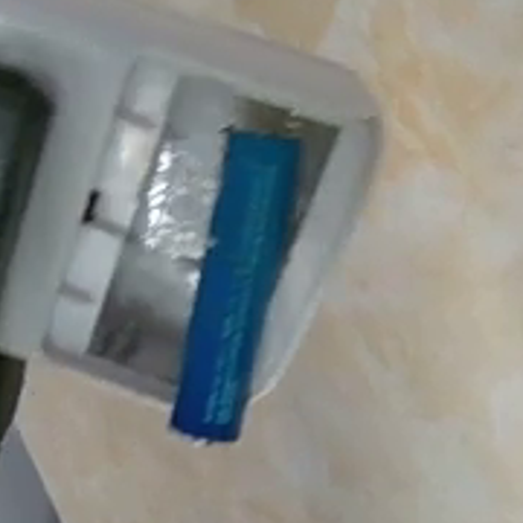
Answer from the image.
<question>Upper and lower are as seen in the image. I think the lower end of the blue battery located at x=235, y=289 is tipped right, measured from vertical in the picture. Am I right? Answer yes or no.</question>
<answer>No</answer>
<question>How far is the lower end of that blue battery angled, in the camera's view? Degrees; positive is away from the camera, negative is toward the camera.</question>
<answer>7</answer>
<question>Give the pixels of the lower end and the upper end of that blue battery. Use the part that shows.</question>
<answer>x=200, y=440 and x=272, y=133</answer>
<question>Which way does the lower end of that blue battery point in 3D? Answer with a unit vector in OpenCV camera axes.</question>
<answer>[-0.22, 0.97, 0.10]</answer>
